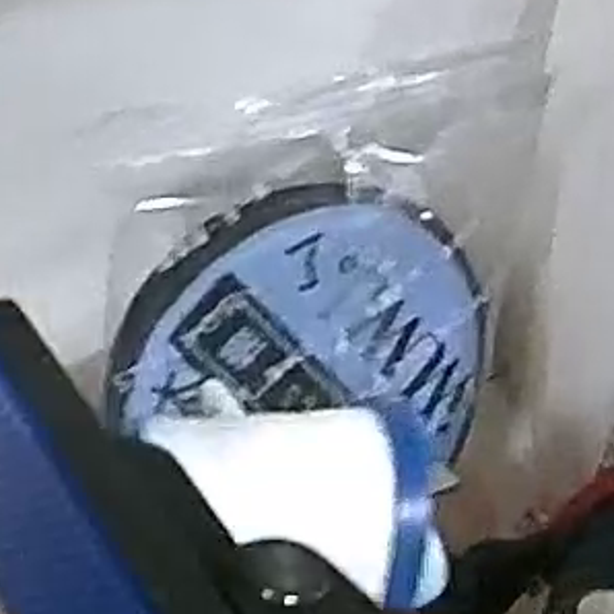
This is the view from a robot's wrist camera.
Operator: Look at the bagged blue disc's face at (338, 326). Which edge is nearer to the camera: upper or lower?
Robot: Upper.
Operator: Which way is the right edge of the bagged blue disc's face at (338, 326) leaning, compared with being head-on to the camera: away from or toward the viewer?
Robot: Away.
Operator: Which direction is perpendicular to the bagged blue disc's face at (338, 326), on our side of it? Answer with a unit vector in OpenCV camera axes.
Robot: (0.42, 0.33, -0.85)
